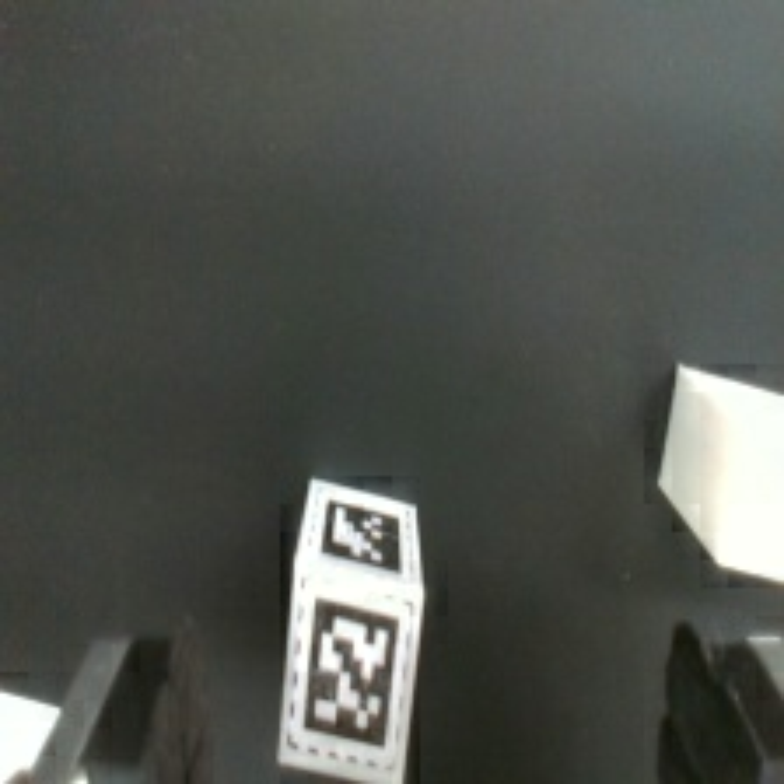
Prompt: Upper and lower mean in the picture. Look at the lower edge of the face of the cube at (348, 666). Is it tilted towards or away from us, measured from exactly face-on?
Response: Away.

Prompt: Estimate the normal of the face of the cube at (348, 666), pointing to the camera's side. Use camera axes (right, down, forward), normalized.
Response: x=0.03, y=0.23, z=-0.97

